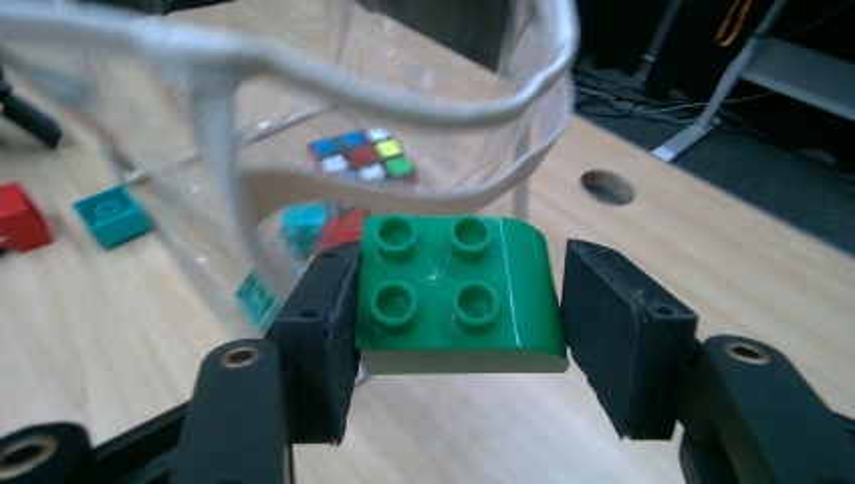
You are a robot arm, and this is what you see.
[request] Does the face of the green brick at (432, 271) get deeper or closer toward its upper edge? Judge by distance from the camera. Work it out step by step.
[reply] Normal (right, down, forward): (0.02, -0.53, -0.85)
Result: deeper
